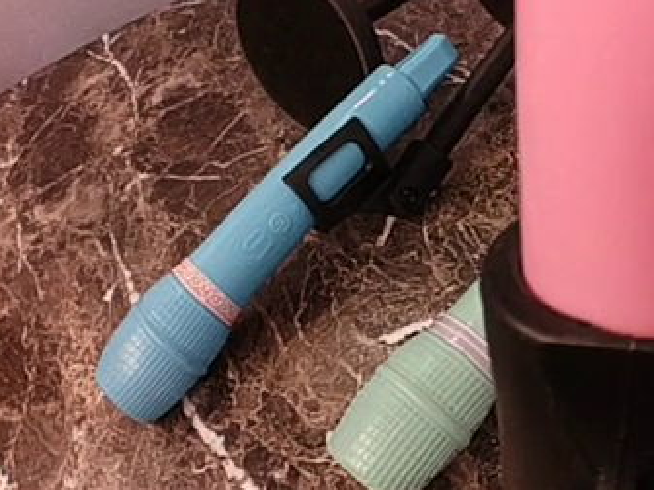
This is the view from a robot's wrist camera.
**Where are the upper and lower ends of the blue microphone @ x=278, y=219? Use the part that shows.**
x=456, y=48 and x=116, y=406

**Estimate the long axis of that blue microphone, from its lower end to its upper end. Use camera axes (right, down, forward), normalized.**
(0.68, -0.72, 0.15)

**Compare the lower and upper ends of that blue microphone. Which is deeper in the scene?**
Upper.

